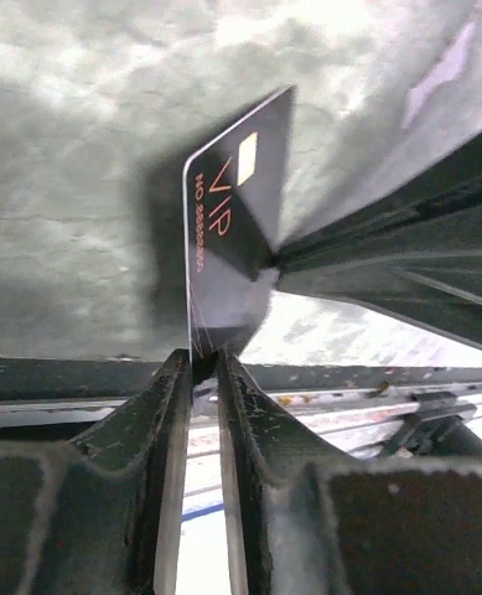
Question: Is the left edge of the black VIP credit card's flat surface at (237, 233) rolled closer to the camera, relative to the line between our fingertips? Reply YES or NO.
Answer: YES

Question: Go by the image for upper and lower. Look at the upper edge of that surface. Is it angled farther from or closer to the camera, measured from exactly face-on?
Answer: closer

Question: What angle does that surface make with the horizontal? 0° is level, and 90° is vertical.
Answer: 20°

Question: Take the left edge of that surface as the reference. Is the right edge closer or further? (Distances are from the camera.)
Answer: further

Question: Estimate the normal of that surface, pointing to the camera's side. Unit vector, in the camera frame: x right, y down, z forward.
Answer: (0.84, 0.37, -0.39)

